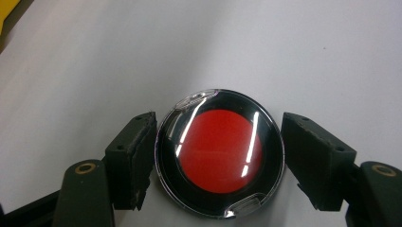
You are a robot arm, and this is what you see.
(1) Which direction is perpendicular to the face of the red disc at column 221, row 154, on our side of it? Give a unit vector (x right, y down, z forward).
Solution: [-0.03, -0.27, -0.96]
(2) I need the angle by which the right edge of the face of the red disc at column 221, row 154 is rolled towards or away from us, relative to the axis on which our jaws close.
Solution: towards by 2°
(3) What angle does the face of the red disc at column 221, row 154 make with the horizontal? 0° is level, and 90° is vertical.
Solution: 2°
